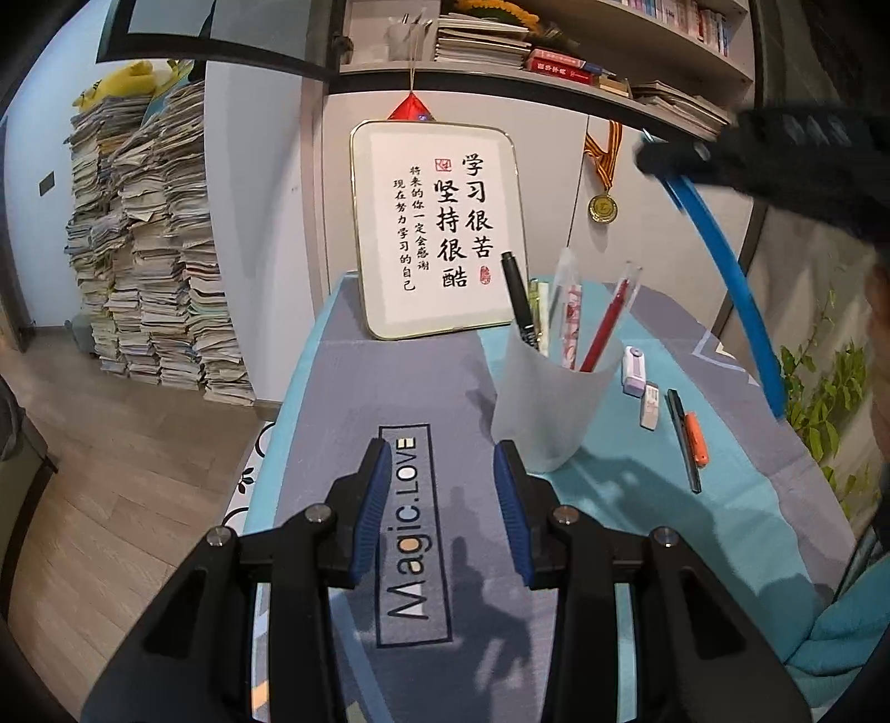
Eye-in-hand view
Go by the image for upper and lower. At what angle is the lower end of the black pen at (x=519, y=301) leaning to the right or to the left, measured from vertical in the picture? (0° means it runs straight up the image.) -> right by 15 degrees
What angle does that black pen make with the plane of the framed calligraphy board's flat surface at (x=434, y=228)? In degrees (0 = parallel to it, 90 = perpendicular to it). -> 7 degrees
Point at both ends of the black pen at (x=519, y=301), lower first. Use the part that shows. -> (x=532, y=351) and (x=505, y=252)
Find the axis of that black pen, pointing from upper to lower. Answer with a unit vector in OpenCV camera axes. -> x=0.28, y=0.94, z=0.17
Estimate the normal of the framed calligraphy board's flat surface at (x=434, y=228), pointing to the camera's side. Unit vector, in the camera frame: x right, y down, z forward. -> x=0.34, y=0.18, z=-0.92
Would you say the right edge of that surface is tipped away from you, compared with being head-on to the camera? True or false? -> true
